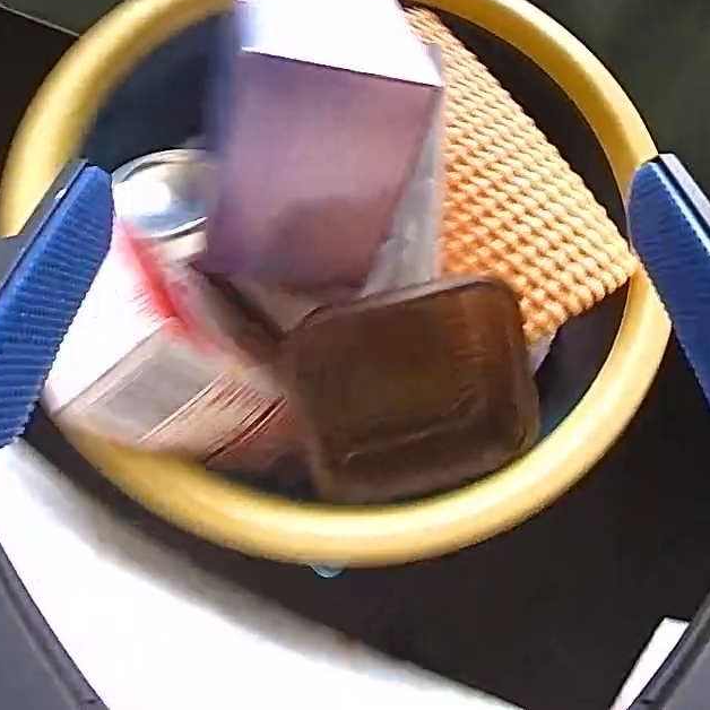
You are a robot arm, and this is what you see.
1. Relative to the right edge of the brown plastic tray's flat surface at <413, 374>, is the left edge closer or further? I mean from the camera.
closer
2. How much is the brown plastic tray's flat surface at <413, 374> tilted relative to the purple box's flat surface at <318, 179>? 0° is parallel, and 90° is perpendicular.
20°
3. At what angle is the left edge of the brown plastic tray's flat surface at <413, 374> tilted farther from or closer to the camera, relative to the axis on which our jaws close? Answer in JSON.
{"direction": "closer", "degrees": 8}
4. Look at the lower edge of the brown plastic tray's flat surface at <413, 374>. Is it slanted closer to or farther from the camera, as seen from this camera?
farther
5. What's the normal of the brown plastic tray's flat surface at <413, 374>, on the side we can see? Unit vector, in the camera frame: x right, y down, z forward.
x=0.15, y=0.52, z=-0.84
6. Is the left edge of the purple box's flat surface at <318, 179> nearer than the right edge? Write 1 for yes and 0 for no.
1
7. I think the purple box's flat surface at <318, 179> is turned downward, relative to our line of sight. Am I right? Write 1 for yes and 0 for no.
1
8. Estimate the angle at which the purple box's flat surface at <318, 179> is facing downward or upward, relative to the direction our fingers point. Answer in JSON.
{"direction": "down", "degrees": 6}
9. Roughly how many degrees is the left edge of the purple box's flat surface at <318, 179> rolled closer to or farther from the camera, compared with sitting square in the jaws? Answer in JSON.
{"direction": "closer", "degrees": 11}
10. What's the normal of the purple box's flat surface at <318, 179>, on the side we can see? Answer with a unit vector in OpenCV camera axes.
x=0.19, y=0.77, z=-0.61
